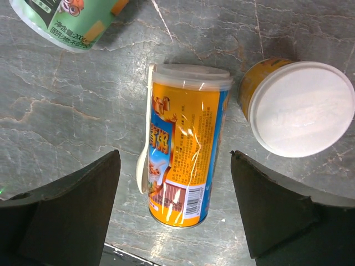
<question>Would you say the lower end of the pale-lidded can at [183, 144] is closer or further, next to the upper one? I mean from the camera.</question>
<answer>further</answer>
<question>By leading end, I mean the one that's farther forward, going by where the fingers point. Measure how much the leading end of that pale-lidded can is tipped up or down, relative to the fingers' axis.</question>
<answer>up by 62 degrees</answer>
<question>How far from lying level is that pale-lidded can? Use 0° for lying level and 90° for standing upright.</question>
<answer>0 degrees</answer>
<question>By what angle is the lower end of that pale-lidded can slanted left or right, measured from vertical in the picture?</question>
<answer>left by 6 degrees</answer>
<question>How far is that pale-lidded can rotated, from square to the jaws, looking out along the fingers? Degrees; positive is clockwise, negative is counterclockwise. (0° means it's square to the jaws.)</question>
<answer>5</answer>
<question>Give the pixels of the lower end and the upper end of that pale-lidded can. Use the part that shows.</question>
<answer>[174, 227] and [191, 65]</answer>
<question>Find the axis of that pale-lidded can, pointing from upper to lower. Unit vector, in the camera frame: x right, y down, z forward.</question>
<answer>[-0.08, 0.92, 0.39]</answer>
